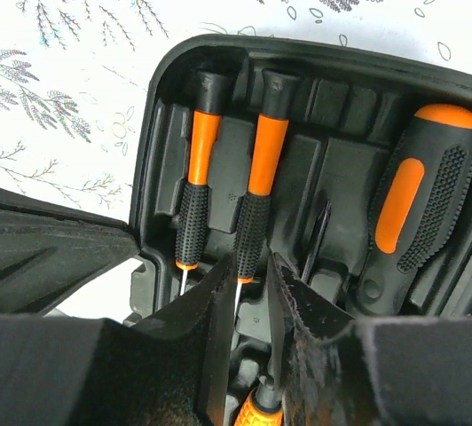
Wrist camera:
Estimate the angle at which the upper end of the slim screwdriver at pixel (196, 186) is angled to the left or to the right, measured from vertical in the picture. Right by 8°.
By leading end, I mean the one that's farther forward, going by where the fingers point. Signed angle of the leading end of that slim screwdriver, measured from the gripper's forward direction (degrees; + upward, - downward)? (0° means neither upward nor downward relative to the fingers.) 63
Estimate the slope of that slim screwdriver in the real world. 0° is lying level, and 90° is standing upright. 0°.
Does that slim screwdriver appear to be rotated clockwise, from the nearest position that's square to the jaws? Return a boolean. True
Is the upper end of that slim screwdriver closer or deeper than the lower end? Closer.
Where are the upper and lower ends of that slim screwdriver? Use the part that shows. (213, 72) and (181, 295)
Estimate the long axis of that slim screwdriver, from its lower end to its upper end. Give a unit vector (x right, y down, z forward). x=0.17, y=-0.90, z=-0.39
